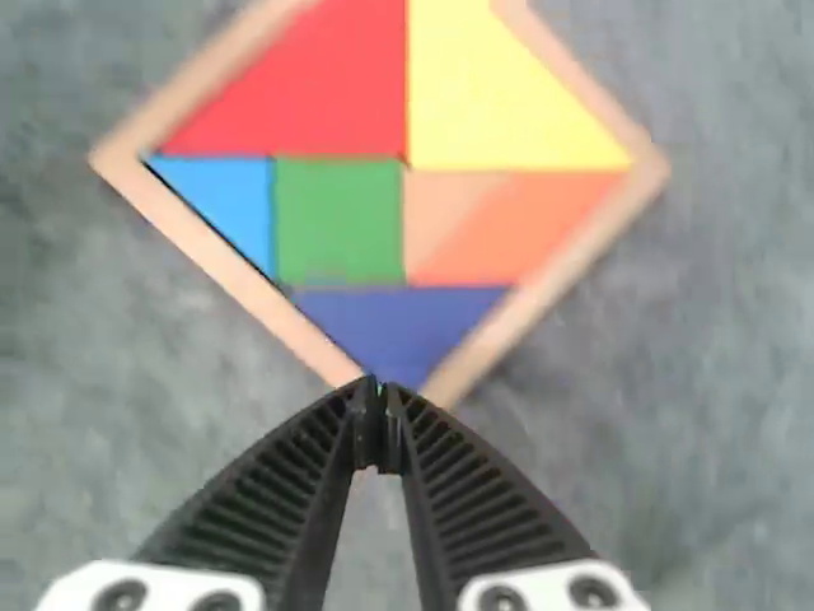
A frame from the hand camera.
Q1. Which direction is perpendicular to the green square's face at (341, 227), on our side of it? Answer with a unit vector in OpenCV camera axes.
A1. x=0.12, y=0.10, z=-0.99

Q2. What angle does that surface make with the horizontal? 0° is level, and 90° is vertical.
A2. 4°

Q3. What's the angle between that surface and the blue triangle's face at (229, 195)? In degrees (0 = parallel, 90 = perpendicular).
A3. 3°

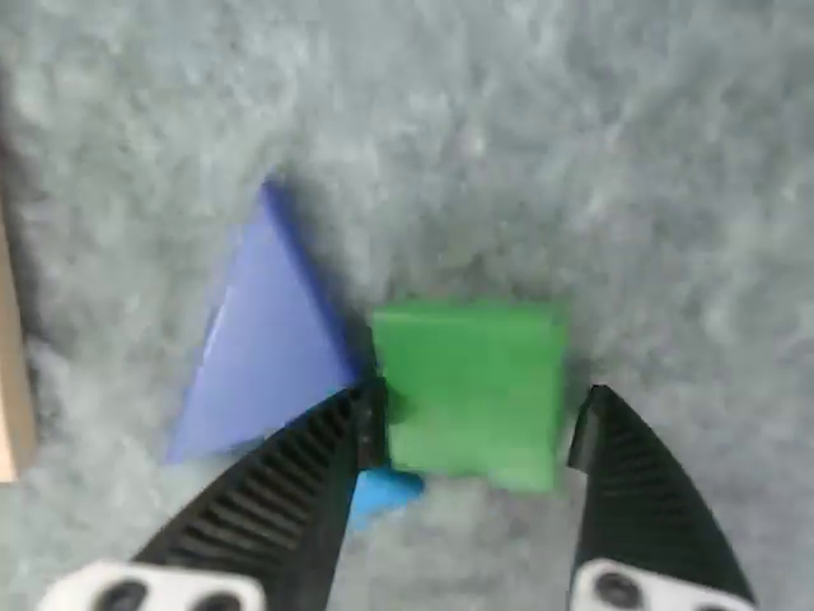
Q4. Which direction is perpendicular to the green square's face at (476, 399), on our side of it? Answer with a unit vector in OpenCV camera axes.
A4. x=-0.11, y=0.42, z=-0.90

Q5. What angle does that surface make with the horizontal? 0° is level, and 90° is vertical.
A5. 5°

